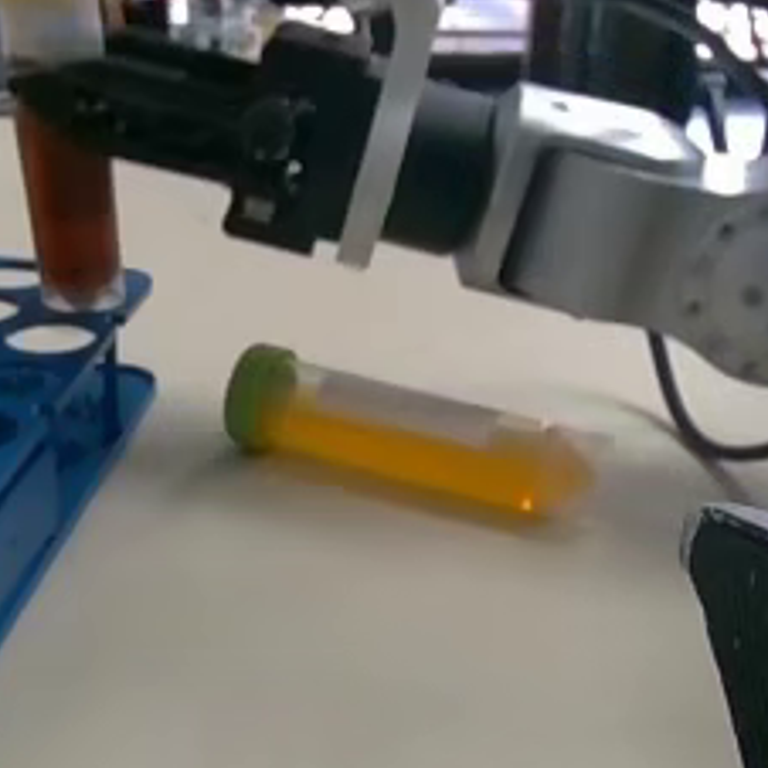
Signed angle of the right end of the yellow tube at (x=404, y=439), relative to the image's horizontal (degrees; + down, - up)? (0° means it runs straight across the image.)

15

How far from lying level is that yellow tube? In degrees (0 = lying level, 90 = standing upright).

2°

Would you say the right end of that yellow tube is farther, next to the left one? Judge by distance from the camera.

no

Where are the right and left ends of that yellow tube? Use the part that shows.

(x=589, y=490) and (x=228, y=391)

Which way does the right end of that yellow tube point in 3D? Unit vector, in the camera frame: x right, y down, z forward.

(0.92, 0.24, -0.32)

